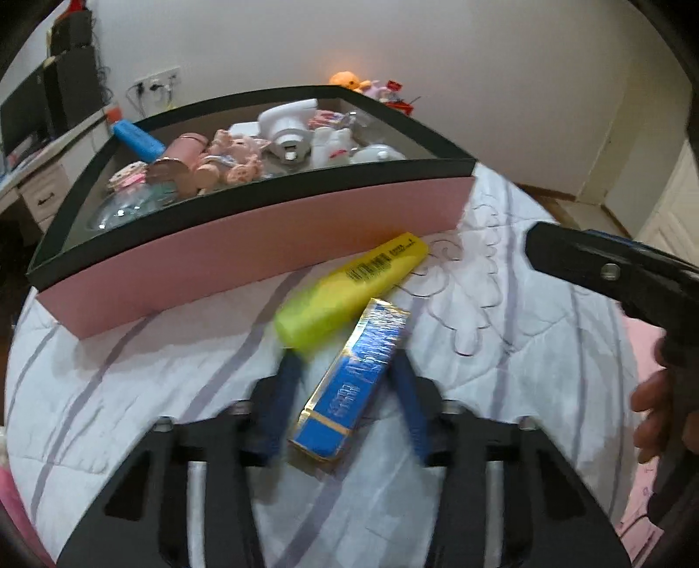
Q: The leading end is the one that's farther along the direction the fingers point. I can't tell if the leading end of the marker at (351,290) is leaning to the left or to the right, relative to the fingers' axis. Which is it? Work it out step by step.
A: Ends: right (422,238); left (280,341)
Axis, left to right (right, down, forward): (0.71, -0.50, 0.49)
Fingers: (-0.03, -0.25, 0.97)
Result: Right
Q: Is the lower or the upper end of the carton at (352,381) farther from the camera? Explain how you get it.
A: Ends: upper (395,306); lower (306,454)
Axis, lower to upper (right, down, forward): (0.49, -0.67, 0.56)
Result: Upper
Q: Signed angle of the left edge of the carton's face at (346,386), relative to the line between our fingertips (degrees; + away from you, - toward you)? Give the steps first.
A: Normal (right, down, forward): (0.13, -0.58, -0.80)
Line between the fingertips: (1.00, 0.01, 0.04)
Result: -5
